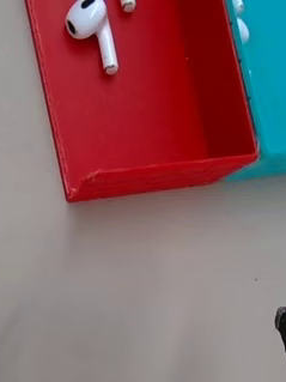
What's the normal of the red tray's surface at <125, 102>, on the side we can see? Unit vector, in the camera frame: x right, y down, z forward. (0.36, -0.31, -0.88)
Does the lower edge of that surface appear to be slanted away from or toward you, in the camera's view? Toward me.
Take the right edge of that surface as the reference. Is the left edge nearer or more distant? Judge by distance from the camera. Nearer.
